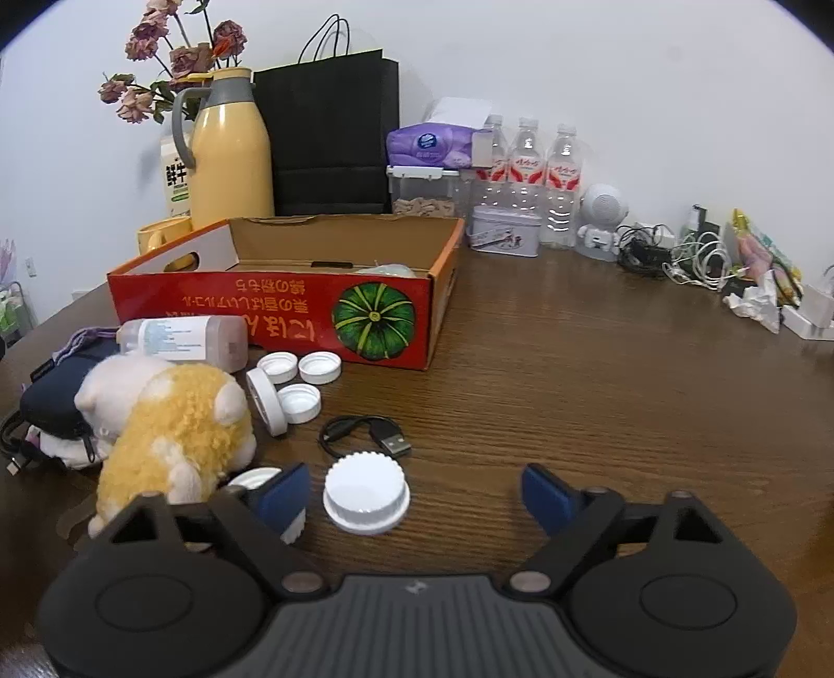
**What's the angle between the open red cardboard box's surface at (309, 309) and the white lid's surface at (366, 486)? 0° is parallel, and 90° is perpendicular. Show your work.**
Normal (right, down, forward): [-0.18, 0.49, -0.85]
Other normal: [0.02, -0.85, -0.53]
Result: 88 degrees.

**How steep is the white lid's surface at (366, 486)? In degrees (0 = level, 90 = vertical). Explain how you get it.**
Normal (right, down, forward): [0.02, -0.85, -0.53]
Up: [0.02, -0.88, -0.47]
Result: 4 degrees.

